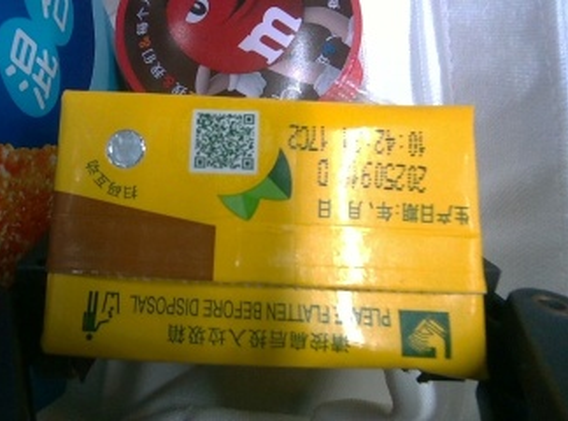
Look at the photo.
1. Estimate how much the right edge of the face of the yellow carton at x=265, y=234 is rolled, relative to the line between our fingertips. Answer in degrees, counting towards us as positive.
0
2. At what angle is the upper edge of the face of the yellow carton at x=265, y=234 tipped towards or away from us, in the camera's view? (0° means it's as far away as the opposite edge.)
2 degrees away
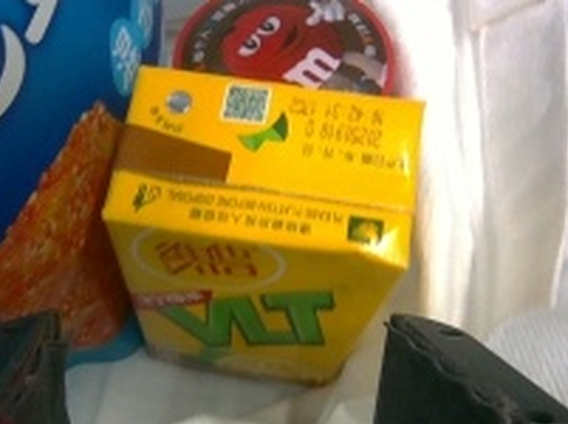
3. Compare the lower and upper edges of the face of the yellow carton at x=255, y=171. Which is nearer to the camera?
lower
